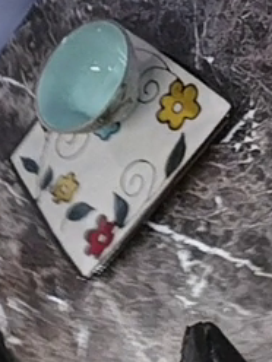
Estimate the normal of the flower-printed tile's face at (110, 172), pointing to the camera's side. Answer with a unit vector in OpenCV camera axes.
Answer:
[-0.58, -0.34, -0.74]
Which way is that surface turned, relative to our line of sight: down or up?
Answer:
up
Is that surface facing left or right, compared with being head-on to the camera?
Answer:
left
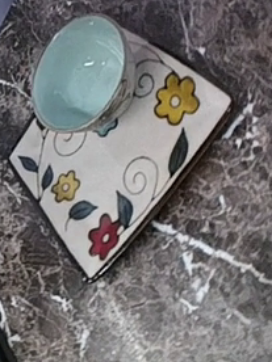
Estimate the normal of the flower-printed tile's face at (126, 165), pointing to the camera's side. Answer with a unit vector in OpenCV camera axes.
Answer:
[-0.55, -0.30, -0.78]
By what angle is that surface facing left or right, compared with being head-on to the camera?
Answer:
36 degrees left
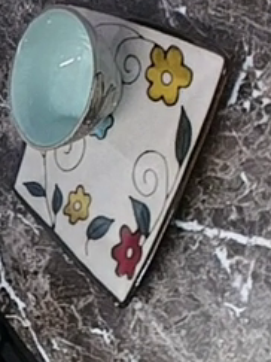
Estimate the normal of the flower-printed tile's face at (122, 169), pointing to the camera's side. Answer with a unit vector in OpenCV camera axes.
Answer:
[-0.70, -0.12, -0.71]
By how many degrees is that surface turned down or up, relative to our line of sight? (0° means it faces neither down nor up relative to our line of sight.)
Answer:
11 degrees up
